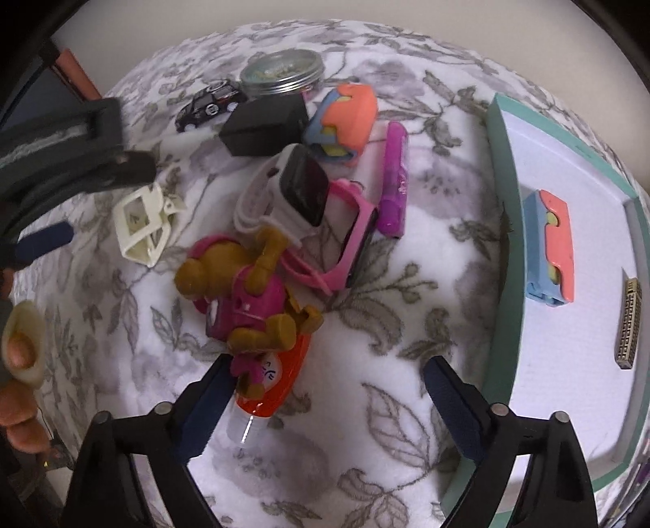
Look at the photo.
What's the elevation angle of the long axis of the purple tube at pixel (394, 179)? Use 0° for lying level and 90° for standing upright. 1 degree
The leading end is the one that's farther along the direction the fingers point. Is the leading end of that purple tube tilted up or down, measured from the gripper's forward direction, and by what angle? up by 64 degrees
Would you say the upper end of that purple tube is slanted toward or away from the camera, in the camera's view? away
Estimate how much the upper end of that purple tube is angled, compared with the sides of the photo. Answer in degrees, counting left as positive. -4
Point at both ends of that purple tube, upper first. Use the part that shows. (397, 122) and (389, 237)
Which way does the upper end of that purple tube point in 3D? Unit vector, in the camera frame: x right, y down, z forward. x=0.18, y=-0.95, z=0.27
